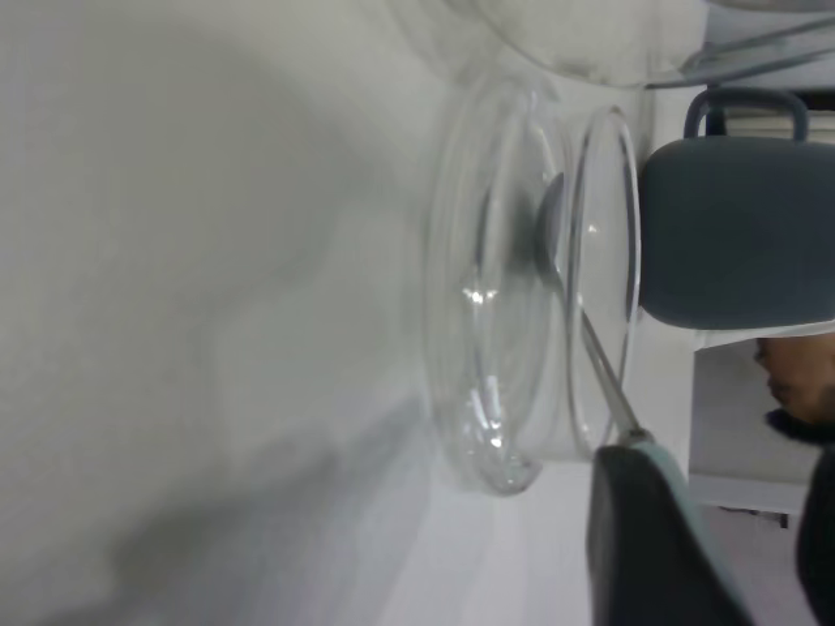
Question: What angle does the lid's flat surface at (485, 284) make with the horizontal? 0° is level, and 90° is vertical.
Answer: 2 degrees

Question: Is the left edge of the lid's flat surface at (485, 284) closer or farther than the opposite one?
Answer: Closer

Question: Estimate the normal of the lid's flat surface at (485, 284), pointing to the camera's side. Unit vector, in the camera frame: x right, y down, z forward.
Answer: [0.90, 0.06, -0.44]

